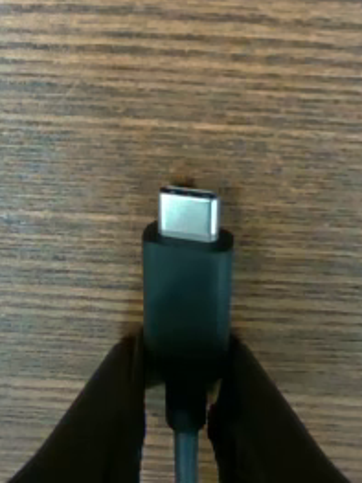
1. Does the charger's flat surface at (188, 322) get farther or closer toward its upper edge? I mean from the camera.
closer
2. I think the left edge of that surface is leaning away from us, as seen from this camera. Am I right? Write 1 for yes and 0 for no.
1
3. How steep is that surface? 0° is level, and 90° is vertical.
7°
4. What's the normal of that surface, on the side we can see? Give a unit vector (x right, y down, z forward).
(-0.13, 0.52, -0.85)
